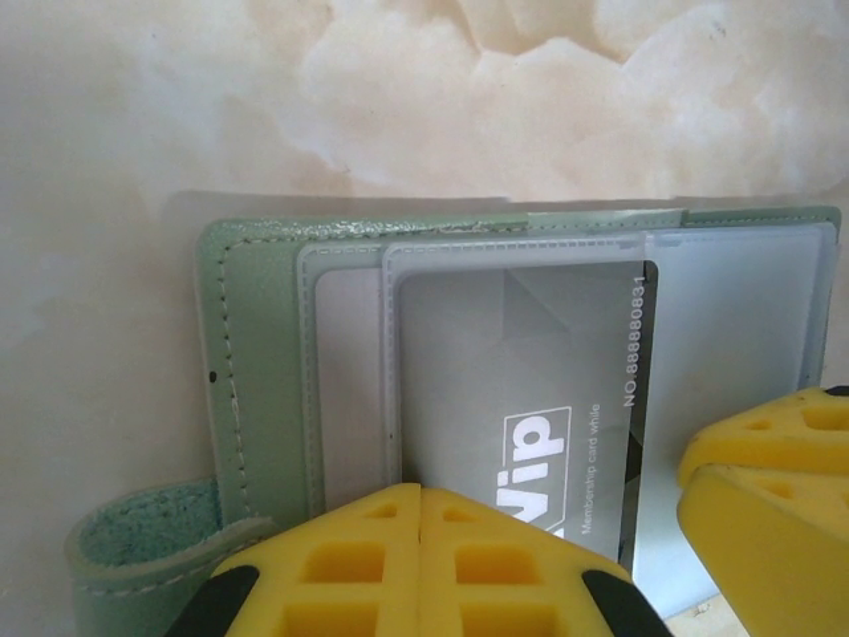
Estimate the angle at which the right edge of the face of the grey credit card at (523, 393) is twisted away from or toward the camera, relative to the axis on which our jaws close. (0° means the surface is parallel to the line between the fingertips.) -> away by 25°
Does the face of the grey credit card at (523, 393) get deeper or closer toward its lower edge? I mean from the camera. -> deeper
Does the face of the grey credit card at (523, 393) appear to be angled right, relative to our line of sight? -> yep
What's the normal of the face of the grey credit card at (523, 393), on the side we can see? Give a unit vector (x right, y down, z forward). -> [0.44, 0.15, -0.89]
